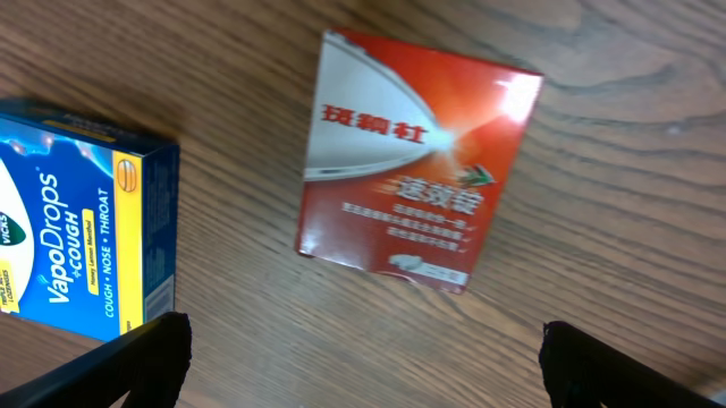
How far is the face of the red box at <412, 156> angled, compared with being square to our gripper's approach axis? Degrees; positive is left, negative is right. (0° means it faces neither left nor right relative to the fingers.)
10
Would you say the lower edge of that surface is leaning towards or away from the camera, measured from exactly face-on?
Away from the camera.
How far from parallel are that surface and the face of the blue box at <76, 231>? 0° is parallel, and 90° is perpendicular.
3 deg.
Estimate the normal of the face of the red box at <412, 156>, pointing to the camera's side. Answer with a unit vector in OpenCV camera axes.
x=-0.18, y=0.37, z=-0.91
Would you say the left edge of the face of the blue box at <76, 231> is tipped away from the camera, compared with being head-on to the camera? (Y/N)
Y
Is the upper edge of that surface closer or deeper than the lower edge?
Closer.
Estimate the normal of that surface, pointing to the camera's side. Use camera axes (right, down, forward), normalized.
x=-0.12, y=0.37, z=-0.92
